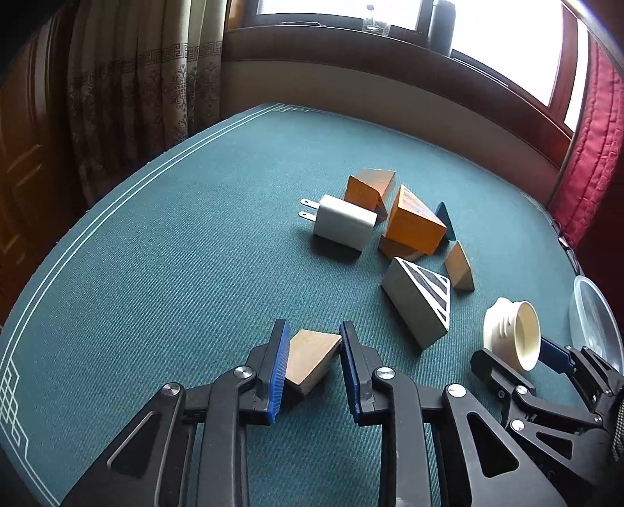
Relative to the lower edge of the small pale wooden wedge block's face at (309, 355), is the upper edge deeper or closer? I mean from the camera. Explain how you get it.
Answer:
Normal (right, down, forward): [-0.04, -0.81, -0.58]
Result: Deeper.
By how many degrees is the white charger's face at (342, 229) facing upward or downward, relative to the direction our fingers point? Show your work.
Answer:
Normal (right, down, forward): [-0.32, 0.60, -0.73]
Fingers: [-0.01, -0.22, 0.97]
Result: 27° down.
